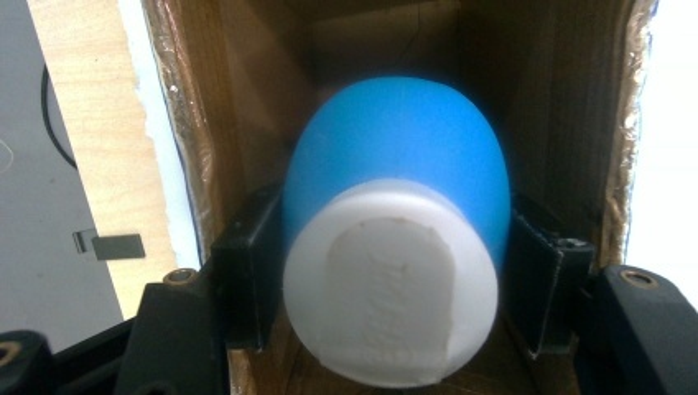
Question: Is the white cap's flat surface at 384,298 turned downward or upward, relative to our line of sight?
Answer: Downward

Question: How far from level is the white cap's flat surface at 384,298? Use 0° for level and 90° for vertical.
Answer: 3°

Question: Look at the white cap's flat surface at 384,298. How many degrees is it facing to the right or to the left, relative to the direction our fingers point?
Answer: 6° to the left

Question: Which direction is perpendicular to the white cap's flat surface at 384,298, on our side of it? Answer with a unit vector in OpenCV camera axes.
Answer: [-0.10, 0.22, -0.97]

